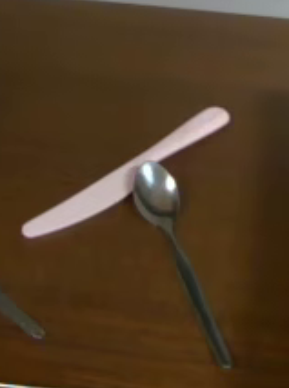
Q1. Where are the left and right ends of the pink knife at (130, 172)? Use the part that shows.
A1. (28, 242) and (224, 108)

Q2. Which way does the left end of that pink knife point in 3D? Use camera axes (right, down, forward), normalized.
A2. x=-0.69, y=0.50, z=-0.52

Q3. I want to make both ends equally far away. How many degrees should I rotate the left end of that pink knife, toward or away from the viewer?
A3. turn it 33 deg away from the viewer

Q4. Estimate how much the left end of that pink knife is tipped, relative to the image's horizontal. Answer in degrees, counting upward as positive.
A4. -34

